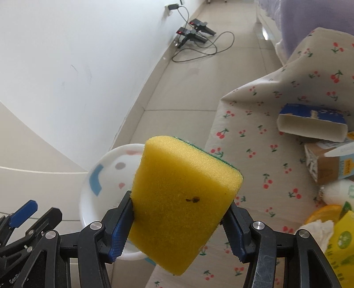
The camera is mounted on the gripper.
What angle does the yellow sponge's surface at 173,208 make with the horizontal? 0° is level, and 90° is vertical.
32 degrees
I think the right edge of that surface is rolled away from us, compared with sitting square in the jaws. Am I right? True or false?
false
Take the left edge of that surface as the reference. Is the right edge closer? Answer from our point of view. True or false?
true
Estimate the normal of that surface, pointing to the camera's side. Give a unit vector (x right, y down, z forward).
(-0.37, 0.04, -0.93)
